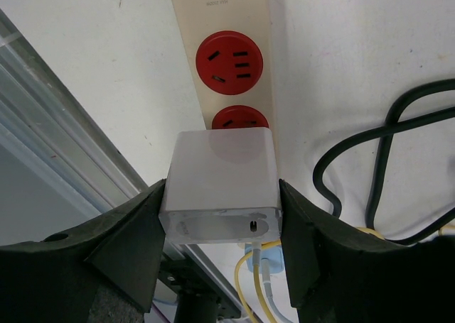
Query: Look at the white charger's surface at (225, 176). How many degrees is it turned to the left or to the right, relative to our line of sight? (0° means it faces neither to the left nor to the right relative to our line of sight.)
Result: 7 deg left.
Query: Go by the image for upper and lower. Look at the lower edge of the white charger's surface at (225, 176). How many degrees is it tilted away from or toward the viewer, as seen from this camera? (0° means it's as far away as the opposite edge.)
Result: 41 deg toward.
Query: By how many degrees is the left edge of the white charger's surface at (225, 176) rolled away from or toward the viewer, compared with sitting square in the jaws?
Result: 4 deg away.
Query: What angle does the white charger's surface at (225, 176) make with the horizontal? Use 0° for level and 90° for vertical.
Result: 88 deg.
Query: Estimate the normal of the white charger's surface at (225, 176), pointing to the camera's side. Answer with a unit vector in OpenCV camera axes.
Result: (-0.09, -0.69, -0.72)
